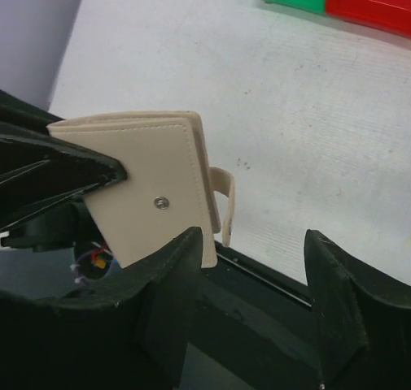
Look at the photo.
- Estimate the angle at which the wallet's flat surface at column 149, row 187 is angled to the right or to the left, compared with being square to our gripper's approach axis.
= Left by 1°
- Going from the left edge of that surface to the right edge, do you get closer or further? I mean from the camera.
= Closer
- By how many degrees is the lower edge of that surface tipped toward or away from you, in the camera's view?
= Away by 34°
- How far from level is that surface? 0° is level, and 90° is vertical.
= 42°
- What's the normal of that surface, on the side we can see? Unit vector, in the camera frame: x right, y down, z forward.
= (-0.16, 0.55, -0.82)
